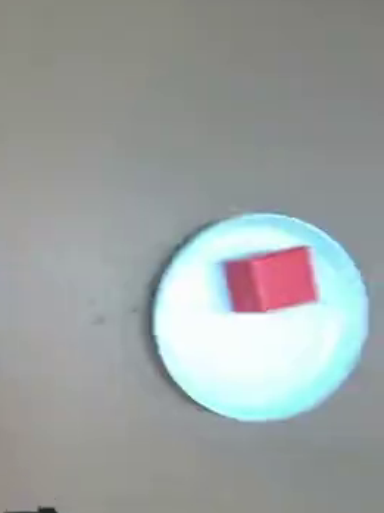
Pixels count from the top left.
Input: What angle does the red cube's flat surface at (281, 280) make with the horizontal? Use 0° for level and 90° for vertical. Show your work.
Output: Normal (right, down, forward): x=0.42, y=-0.09, z=-0.90
Up: x=0.41, y=-0.06, z=-0.91
Result: 2°
